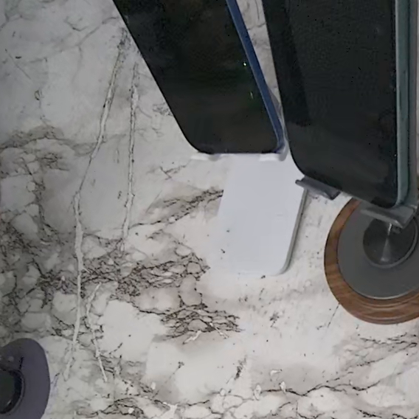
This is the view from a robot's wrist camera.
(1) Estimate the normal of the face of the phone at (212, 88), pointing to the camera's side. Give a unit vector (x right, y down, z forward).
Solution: (-0.47, 0.65, -0.59)
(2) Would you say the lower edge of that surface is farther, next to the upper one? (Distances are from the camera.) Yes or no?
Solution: Yes
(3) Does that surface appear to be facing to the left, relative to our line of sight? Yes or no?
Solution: Yes
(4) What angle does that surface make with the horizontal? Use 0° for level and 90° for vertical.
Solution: 71 degrees
